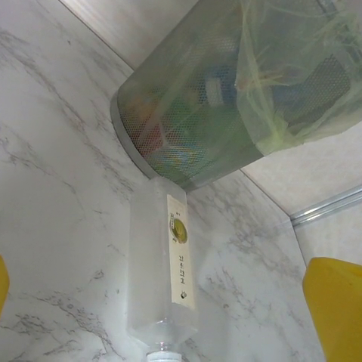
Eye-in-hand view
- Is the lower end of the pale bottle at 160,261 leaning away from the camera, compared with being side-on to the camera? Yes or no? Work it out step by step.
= Ends: lower 163,360; upper 157,177
Axis, upper to lower (right, down, forward): [0.07, 0.78, -0.62]
Result: no
